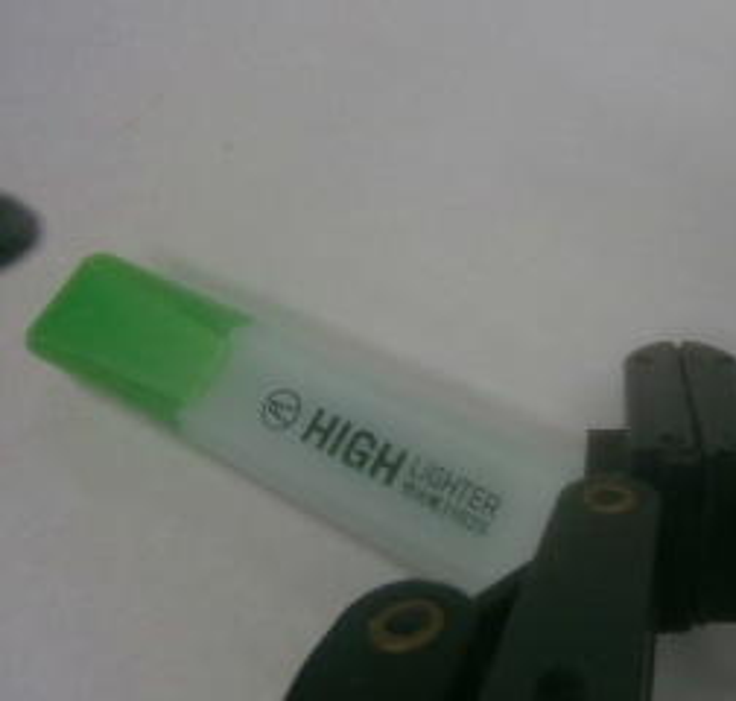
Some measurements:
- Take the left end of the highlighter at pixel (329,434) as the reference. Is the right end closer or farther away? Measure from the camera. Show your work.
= Ends: right (544,544); left (56,296)
Axis, left to right (right, down, forward): [0.78, 0.40, -0.48]
Result: closer
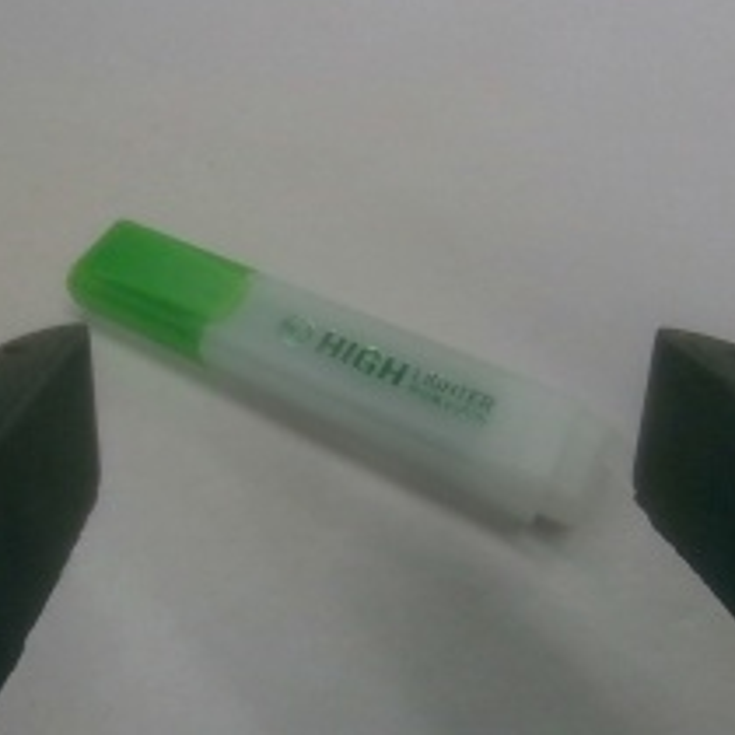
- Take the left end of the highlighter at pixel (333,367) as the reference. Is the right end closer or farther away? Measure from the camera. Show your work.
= Ends: right (598,489); left (81,250)
Axis, left to right (right, down, forward): [0.89, 0.40, -0.23]
Result: closer
